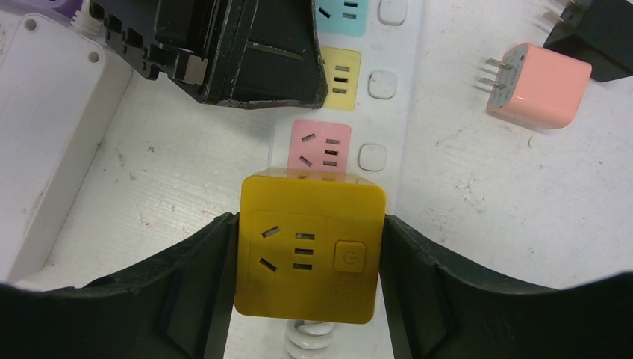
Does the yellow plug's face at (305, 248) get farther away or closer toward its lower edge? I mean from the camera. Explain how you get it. Normal (right, down, forward): x=0.03, y=0.09, z=-1.00
Result: Farther away.
